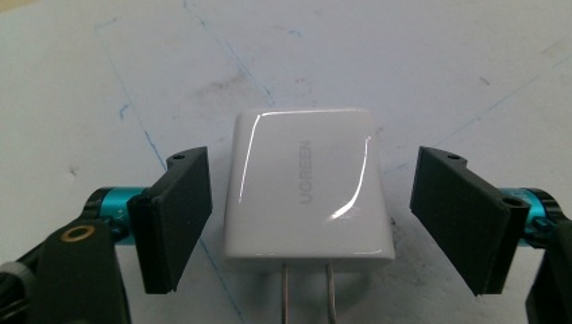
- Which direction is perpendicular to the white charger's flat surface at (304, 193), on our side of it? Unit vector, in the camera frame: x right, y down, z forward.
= (-0.02, -0.46, -0.89)
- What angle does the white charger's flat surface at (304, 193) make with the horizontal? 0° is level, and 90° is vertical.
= 1°
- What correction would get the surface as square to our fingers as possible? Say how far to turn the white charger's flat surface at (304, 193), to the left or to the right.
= turn it right by 2°
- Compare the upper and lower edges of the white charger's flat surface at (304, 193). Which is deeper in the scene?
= upper
